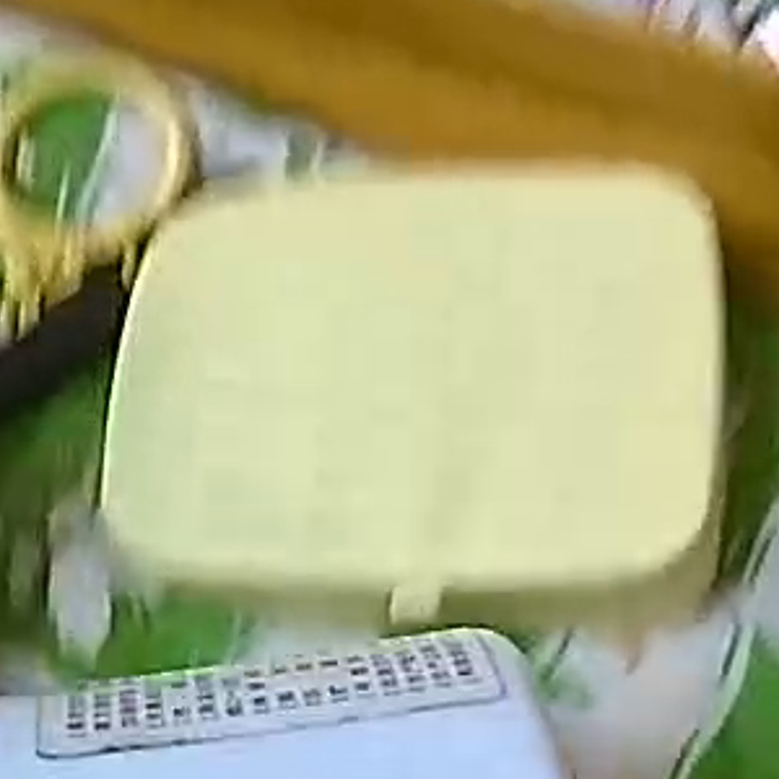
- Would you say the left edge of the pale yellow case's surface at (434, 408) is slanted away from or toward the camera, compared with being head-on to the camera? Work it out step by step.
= Normal (right, down, forward): x=-0.22, y=-0.42, z=-0.88
Result: away from the camera
